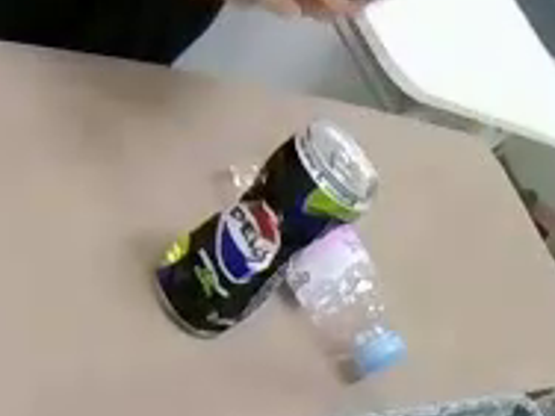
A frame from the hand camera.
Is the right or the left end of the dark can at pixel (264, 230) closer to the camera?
right
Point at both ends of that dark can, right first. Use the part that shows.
(357, 144) and (175, 320)
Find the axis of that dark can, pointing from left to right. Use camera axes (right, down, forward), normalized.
(0.64, -0.62, -0.45)
